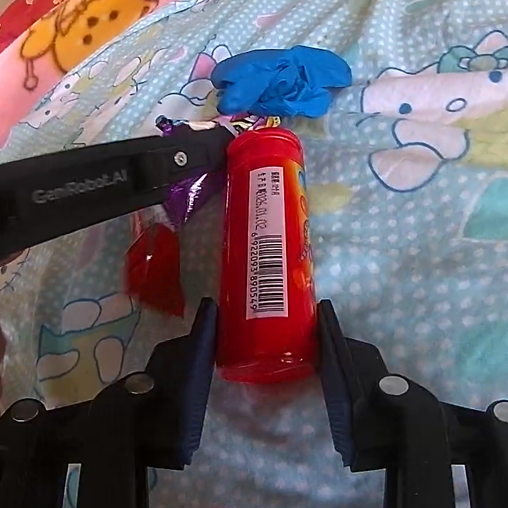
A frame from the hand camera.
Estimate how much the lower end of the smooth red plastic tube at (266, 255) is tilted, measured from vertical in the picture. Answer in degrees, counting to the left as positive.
2
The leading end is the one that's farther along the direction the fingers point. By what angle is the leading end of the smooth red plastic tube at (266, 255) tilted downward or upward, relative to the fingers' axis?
42 deg up.
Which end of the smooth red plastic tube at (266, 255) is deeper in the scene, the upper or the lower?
Upper.
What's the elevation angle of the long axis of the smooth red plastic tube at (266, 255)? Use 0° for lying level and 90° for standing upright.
5 deg.
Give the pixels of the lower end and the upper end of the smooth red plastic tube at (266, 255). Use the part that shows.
(263, 383) and (270, 127)
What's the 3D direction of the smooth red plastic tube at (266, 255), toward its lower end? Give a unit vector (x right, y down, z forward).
[-0.04, 0.88, -0.47]
